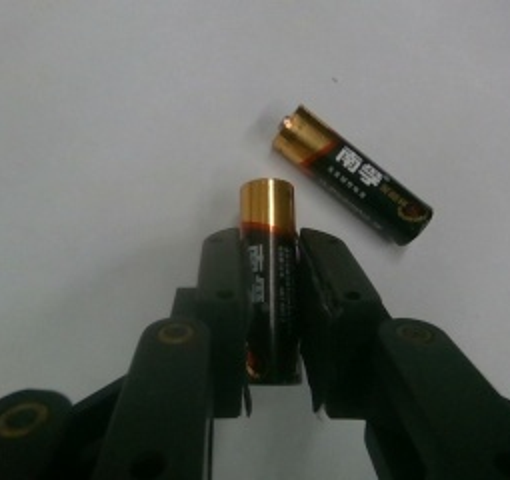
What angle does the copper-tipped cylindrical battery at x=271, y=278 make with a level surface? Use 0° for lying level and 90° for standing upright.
3°.
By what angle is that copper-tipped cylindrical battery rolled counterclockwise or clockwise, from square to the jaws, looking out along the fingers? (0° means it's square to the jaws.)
2° counterclockwise.
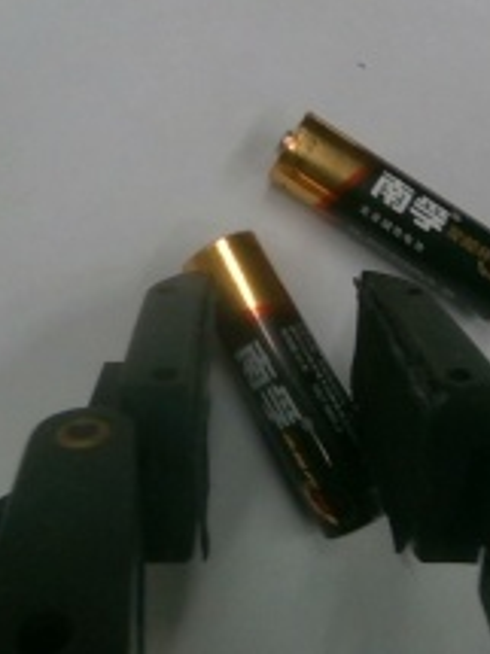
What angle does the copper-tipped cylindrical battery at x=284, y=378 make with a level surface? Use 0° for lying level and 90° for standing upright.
2°.
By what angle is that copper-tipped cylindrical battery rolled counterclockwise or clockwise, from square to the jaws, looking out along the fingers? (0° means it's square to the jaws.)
28° counterclockwise.
